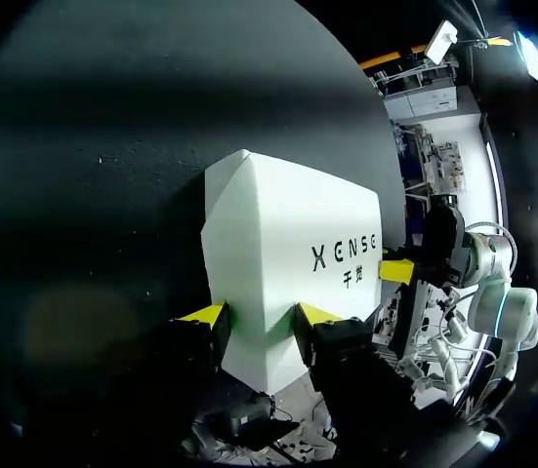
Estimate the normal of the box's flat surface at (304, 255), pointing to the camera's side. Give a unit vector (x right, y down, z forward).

(0.68, -0.02, -0.74)

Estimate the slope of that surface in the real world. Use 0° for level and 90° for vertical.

0°.

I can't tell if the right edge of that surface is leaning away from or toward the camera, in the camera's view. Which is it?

Away.

